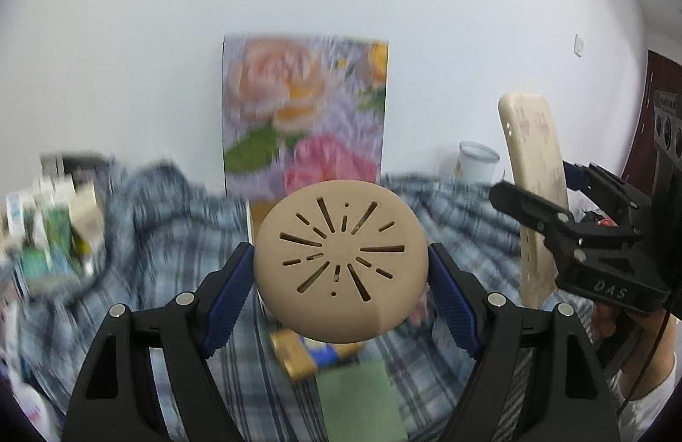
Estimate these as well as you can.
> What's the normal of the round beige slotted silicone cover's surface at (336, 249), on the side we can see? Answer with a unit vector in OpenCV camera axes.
[-0.02, -0.50, -0.87]
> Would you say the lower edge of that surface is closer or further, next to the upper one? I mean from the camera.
Closer
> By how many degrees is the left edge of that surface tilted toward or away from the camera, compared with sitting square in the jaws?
Away from the camera by 2°
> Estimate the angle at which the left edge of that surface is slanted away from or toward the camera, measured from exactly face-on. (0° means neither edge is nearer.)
Away from the camera by 2°
